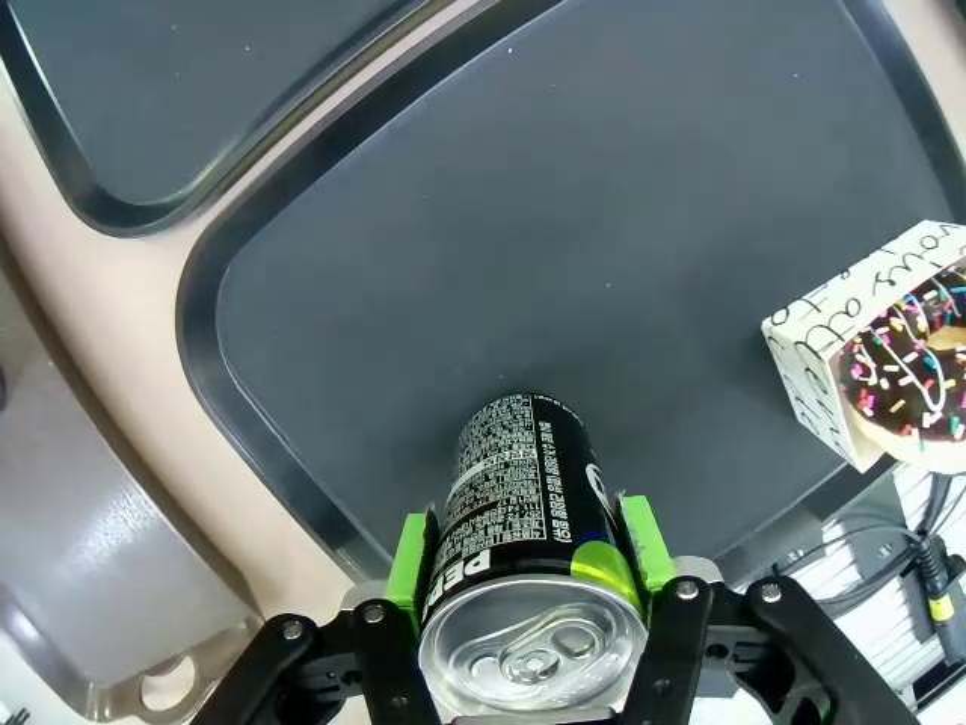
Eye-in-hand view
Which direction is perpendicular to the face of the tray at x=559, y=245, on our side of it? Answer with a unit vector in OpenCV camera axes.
x=-0.05, y=0.27, z=-0.96
